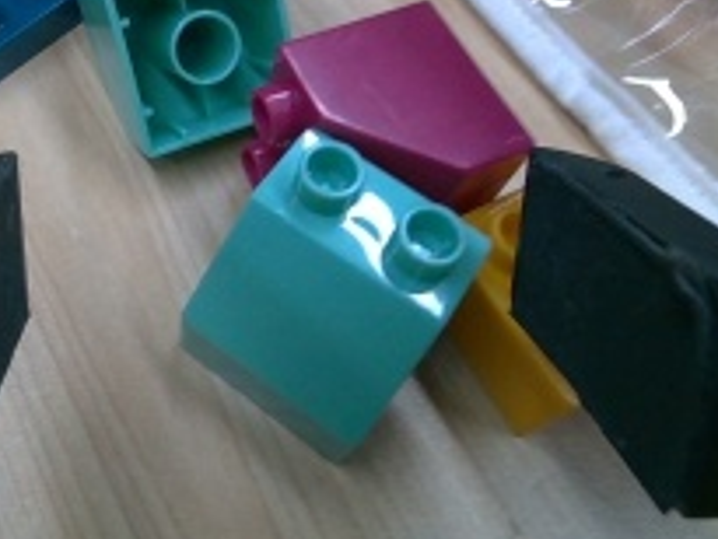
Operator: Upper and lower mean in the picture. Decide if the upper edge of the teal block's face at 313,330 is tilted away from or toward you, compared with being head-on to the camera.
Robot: toward me
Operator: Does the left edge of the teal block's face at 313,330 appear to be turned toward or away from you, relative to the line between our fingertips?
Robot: away from me
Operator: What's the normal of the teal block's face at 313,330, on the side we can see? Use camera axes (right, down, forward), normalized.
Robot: [-0.19, 0.36, -0.91]
